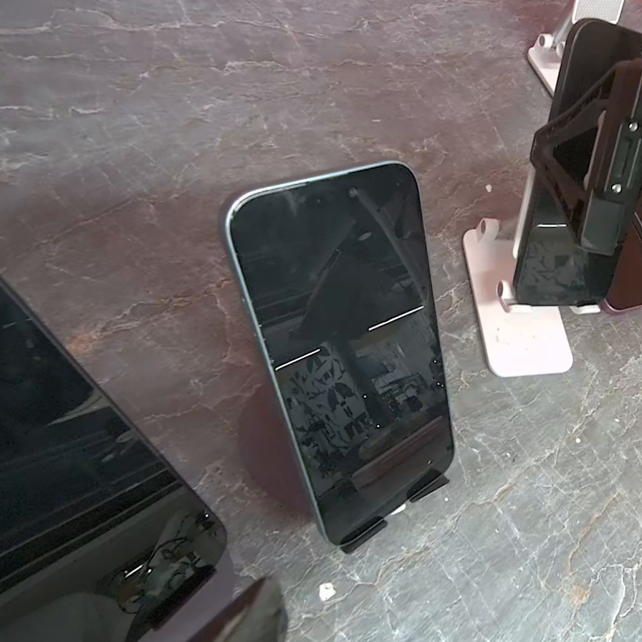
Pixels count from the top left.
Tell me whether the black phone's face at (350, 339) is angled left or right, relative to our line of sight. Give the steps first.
Normal (right, down, forward): x=0.42, y=0.30, z=-0.86
Result: Right
